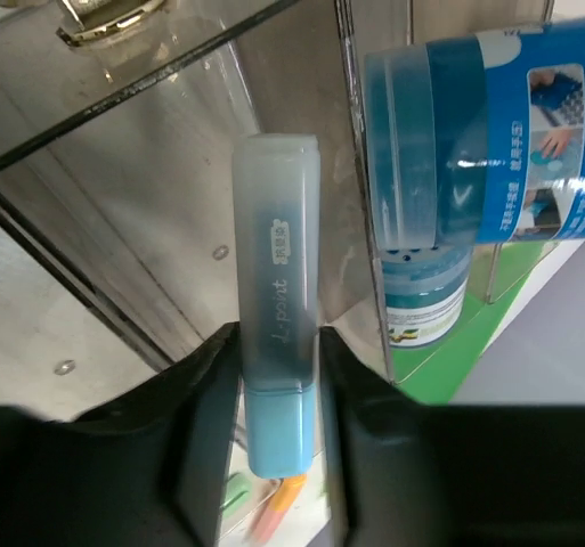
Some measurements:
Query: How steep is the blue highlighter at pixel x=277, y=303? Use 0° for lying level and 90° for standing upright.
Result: 14 degrees
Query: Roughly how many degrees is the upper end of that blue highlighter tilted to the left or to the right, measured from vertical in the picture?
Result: 0 degrees
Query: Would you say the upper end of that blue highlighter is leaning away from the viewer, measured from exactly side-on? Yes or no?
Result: no
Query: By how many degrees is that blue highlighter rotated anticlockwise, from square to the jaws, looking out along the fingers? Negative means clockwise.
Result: -1
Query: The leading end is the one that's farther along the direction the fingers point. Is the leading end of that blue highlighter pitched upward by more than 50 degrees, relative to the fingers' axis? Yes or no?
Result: yes
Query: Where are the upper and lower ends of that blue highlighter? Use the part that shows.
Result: x=277, y=134 and x=276, y=479
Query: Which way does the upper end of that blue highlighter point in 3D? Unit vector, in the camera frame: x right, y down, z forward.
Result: (0.02, -0.90, -0.43)
